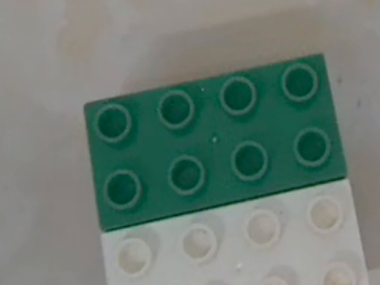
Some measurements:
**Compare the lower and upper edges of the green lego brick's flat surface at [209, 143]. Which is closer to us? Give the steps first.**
Normal (right, down, forward): (-0.16, -0.23, -0.96)
Result: Lower

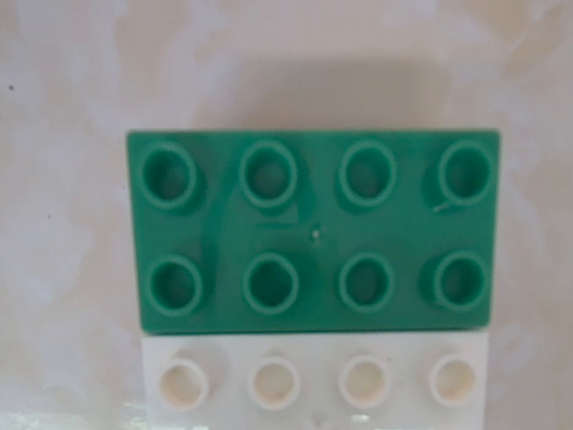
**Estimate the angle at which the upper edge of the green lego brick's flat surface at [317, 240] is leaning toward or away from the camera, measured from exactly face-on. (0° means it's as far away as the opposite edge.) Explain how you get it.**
Normal (right, down, forward): (-0.01, -0.16, -0.99)
Result: Away by 7 deg

